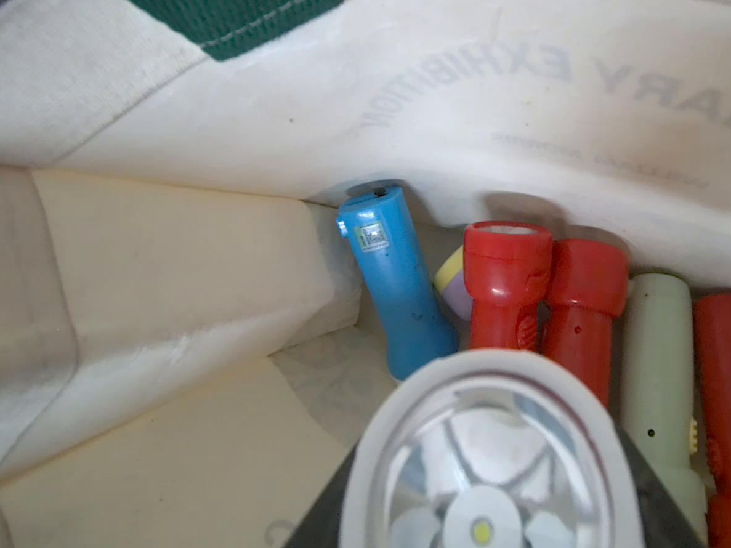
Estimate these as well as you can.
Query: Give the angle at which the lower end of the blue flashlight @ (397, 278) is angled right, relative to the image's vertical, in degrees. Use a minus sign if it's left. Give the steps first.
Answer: Ends: lower (428, 367); upper (367, 191)
Result: 19
